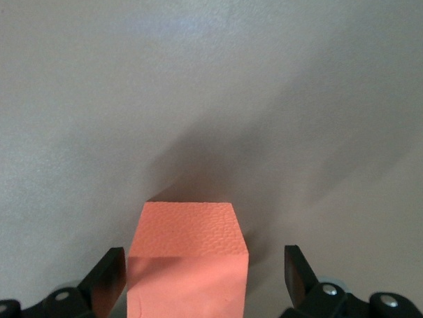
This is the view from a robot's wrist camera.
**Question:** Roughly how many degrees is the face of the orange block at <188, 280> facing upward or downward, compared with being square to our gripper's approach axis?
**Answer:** down by 4 degrees

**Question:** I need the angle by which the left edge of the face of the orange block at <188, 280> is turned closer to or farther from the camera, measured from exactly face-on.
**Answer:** closer by 2 degrees

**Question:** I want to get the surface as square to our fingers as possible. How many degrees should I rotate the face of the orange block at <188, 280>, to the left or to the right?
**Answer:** turn it left by 7 degrees

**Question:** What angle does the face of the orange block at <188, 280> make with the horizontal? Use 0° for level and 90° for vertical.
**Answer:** 4 degrees

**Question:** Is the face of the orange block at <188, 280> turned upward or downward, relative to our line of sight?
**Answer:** down

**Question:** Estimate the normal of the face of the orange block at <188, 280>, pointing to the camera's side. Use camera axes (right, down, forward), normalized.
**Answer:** x=0.09, y=0.21, z=-0.97

